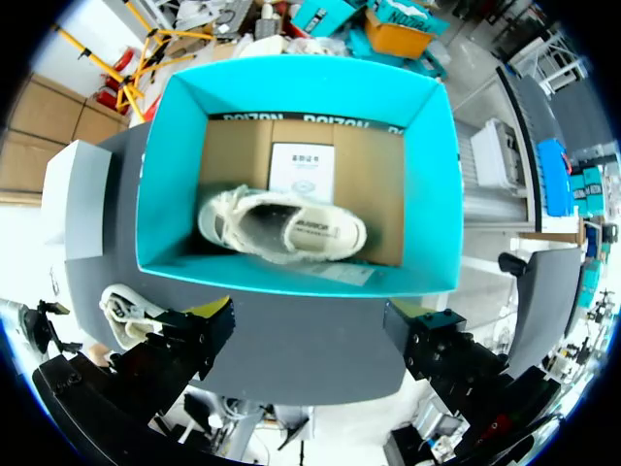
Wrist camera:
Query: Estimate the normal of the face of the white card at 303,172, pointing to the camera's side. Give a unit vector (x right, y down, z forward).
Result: x=-0.01, y=0.05, z=-1.00
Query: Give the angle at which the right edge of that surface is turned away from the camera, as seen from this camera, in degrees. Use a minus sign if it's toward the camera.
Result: -2
